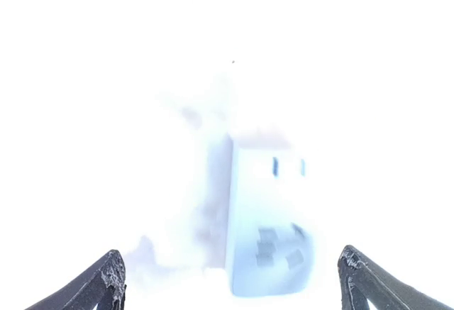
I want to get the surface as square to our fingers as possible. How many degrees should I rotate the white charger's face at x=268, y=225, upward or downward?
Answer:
turn it 29 deg down
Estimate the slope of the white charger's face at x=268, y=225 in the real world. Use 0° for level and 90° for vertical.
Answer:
1 deg
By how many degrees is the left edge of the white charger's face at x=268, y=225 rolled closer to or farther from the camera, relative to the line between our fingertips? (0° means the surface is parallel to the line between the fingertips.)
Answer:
6 deg closer
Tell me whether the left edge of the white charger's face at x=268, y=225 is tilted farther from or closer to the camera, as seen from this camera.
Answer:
closer
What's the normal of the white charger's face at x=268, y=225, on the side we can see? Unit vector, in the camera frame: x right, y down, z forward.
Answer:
x=0.10, y=0.01, z=-0.99
